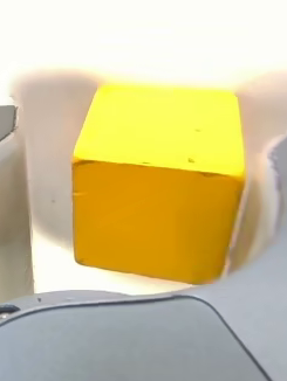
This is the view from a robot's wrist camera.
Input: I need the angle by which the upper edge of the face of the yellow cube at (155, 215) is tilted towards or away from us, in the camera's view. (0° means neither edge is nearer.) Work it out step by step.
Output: Normal (right, down, forward): [-0.08, 0.57, -0.82]
Result: 38 deg towards us
